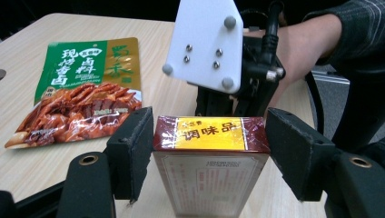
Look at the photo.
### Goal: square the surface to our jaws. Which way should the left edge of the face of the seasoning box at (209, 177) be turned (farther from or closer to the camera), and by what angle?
Turn it 2° closer to the camera.

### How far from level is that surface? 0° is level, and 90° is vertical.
84°.

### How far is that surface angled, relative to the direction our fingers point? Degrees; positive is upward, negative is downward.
-25

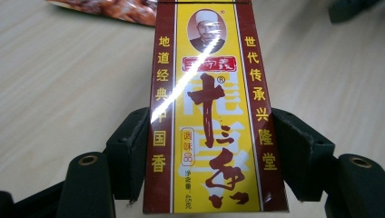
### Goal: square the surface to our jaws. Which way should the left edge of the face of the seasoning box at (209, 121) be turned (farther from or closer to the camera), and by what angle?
Turn it 1° farther from the camera.

